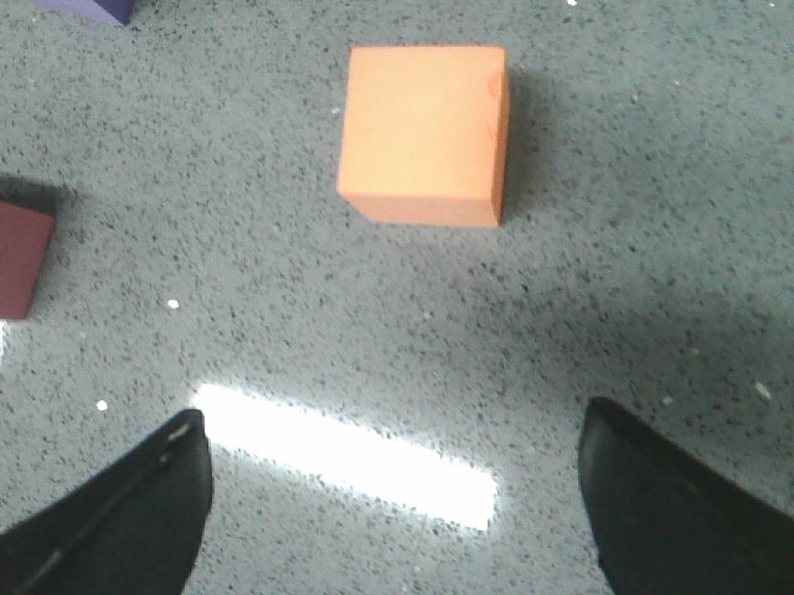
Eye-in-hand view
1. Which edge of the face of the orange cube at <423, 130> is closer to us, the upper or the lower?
Lower.
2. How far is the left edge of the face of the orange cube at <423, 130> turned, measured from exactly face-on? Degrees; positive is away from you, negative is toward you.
9
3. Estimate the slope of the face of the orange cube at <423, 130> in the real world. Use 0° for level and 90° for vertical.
0 degrees.
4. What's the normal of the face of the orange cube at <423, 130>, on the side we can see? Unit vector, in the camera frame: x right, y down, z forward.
(-0.18, -0.07, -0.98)
